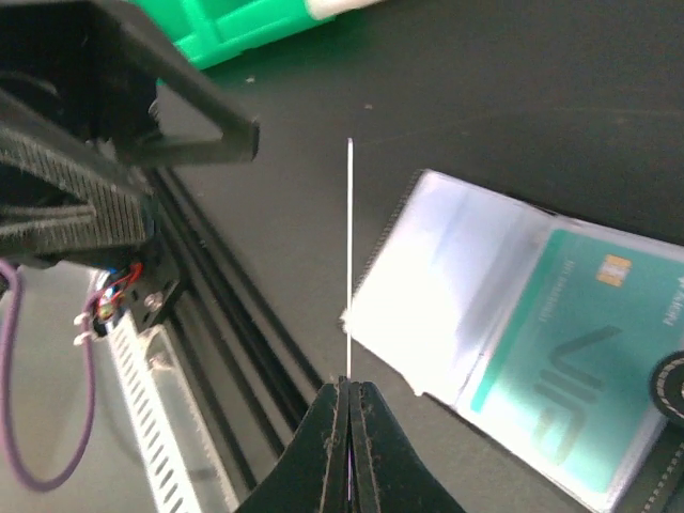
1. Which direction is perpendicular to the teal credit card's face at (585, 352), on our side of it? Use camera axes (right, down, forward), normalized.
(-0.60, -0.24, -0.76)
